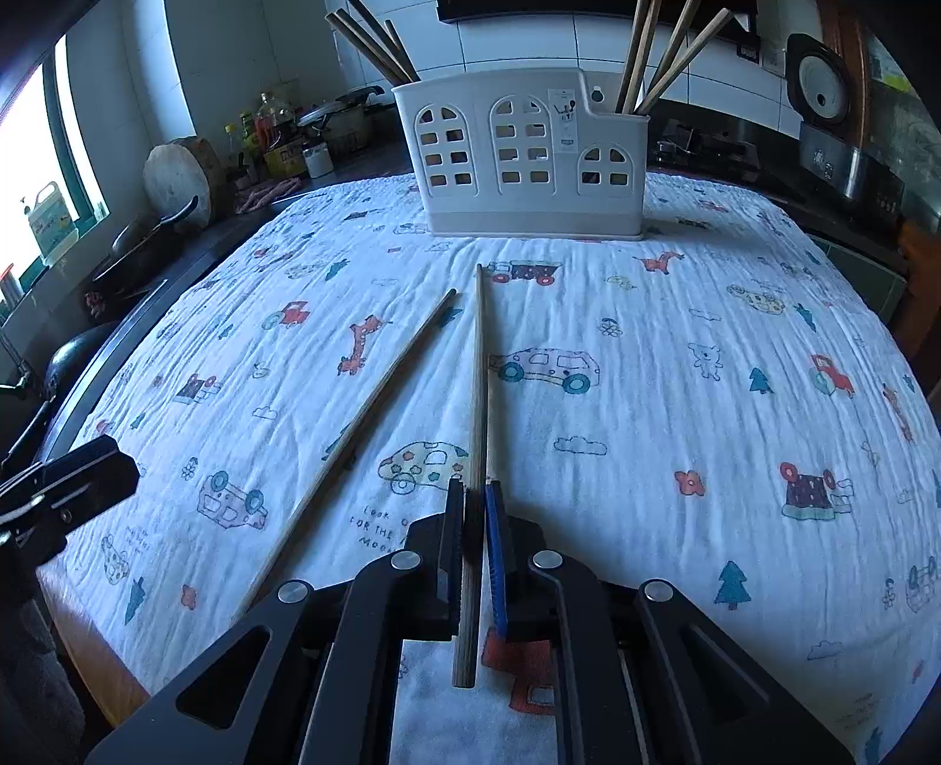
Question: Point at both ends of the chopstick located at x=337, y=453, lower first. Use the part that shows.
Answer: x=238, y=624 and x=453, y=289

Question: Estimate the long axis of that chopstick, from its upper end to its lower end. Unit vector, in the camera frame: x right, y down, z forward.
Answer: (-0.39, 0.72, -0.58)

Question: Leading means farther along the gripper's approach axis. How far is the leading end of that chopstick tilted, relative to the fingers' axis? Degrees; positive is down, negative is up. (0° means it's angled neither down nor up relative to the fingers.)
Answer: -39

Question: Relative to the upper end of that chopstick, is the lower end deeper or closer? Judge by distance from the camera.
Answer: closer

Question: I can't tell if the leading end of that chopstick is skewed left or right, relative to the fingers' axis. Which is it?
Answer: right

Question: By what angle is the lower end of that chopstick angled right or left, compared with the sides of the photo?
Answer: left by 33 degrees

